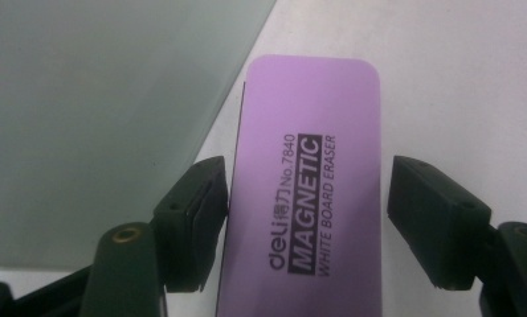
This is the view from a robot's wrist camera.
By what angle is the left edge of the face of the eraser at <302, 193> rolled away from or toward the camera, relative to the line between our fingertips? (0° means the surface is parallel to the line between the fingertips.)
away from the camera by 1 deg
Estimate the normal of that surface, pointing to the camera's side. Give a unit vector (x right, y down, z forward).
[-0.07, -0.24, -0.97]
